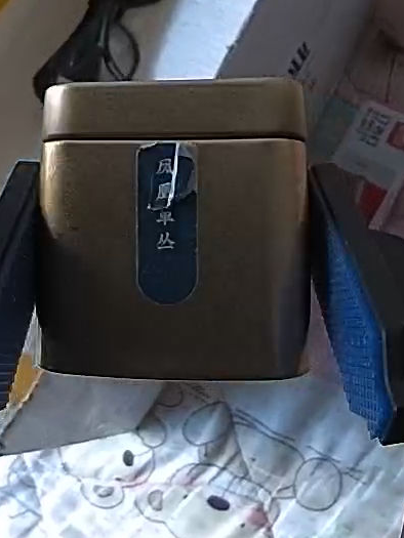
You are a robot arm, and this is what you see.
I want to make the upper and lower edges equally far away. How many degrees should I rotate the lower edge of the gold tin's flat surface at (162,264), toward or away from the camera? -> Turn it toward the camera by 6 degrees
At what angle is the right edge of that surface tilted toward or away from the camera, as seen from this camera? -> Toward by 7 degrees
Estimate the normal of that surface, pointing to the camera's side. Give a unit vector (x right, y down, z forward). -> [-0.06, 0.11, -0.99]
